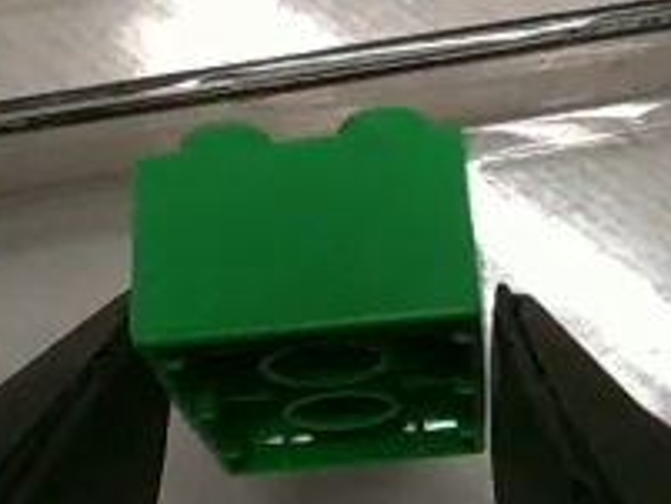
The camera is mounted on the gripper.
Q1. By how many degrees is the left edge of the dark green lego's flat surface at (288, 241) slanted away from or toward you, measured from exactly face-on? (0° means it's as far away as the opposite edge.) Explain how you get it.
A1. Normal (right, down, forward): [-0.02, -0.28, -0.96]
Result: 3° away from me

